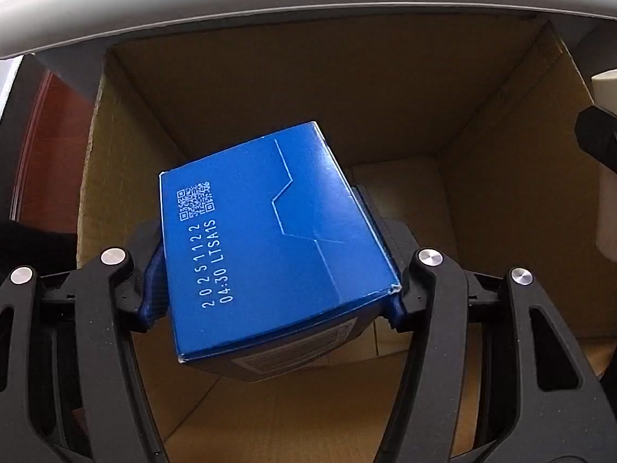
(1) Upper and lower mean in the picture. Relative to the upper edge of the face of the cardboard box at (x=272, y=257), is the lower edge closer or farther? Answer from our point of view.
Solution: Closer.
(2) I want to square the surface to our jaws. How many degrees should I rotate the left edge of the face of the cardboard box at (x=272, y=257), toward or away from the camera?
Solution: Turn it toward the camera by 10°.
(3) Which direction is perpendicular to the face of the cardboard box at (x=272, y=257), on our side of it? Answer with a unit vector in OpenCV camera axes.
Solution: (-0.07, -0.44, -0.90)
